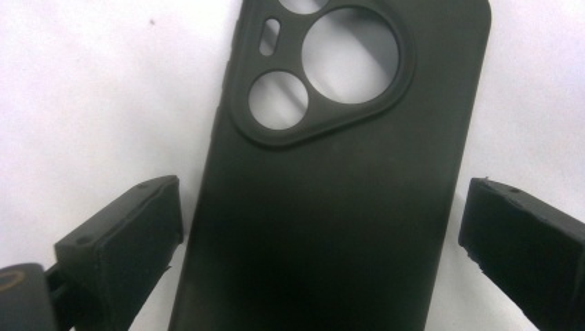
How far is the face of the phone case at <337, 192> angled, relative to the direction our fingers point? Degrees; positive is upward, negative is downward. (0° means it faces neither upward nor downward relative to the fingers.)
18
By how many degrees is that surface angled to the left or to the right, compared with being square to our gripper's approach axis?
0°
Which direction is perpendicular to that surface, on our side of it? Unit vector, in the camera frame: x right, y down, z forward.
[0.00, 0.00, -1.00]
